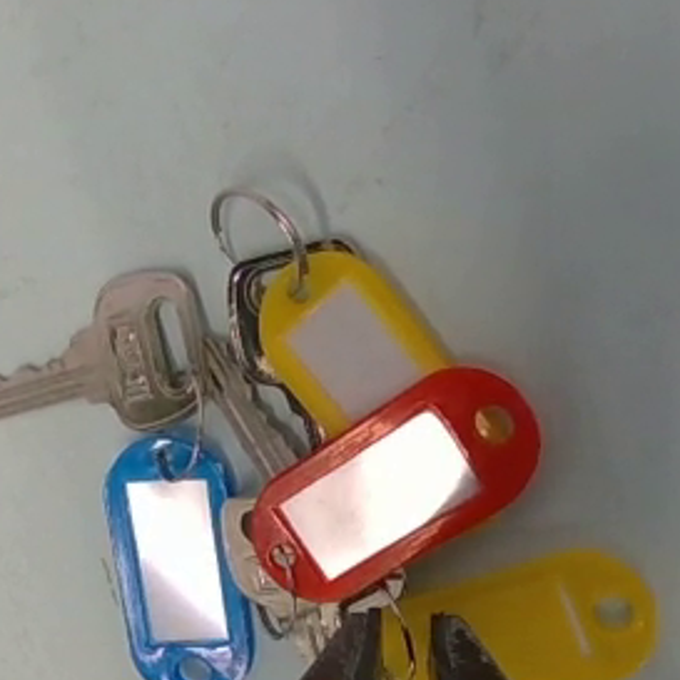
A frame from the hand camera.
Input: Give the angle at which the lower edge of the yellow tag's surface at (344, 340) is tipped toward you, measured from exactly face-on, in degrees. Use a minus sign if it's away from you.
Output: -4
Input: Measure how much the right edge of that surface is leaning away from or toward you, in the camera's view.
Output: 20° toward me.
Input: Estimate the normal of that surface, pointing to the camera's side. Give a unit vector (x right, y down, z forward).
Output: x=-0.35, y=0.06, z=-0.93
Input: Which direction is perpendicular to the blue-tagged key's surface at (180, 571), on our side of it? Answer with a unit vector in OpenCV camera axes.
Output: x=-0.31, y=0.11, z=-0.94
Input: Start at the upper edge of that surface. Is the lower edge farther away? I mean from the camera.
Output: Yes.
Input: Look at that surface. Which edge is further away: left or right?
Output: The left edge.
